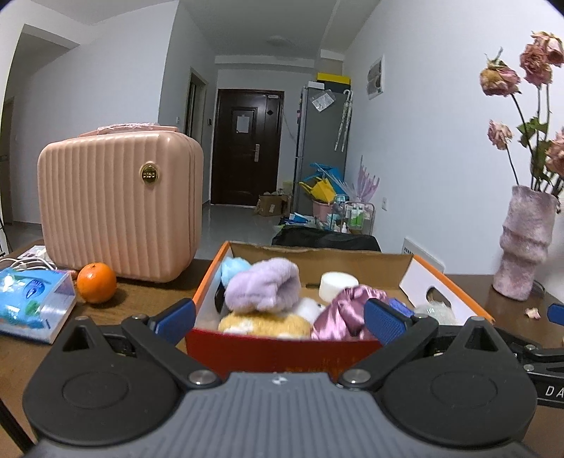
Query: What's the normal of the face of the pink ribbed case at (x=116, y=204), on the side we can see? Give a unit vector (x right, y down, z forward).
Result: [0.06, 0.27, -0.96]
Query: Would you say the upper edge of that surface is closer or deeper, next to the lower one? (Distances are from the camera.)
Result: Closer
